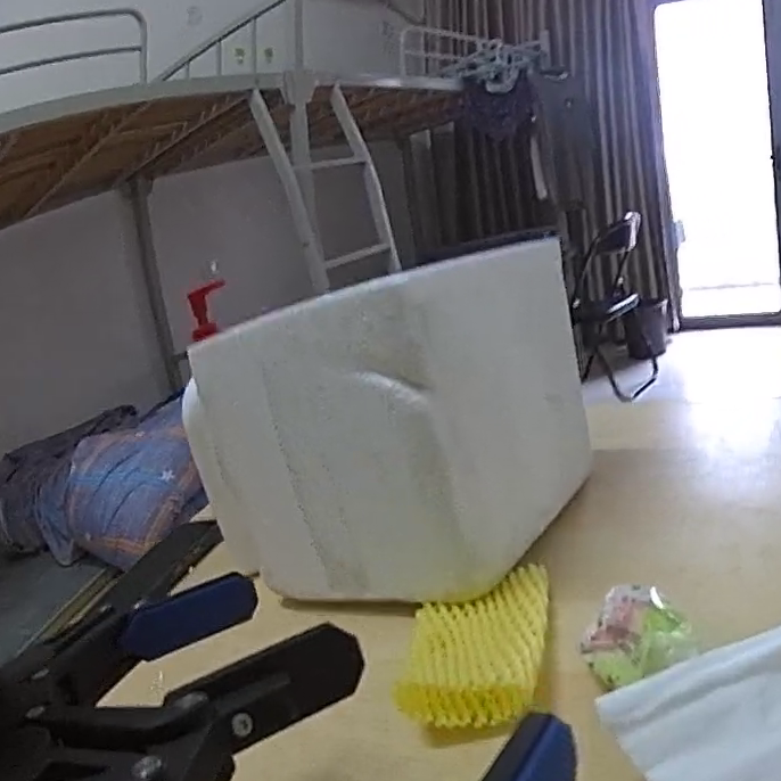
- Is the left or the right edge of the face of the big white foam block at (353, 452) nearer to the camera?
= Right.
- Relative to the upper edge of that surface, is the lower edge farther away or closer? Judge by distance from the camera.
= Farther away.
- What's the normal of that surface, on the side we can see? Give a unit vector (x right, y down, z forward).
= [-0.53, 0.33, -0.78]
